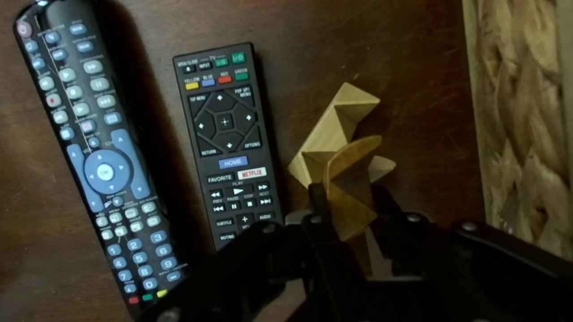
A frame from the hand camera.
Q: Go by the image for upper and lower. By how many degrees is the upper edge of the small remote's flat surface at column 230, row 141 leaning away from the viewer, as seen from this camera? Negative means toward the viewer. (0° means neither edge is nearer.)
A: -6
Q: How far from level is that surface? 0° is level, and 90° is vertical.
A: 0°
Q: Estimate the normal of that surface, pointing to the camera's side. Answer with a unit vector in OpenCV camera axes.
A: [-0.06, 0.16, -0.98]
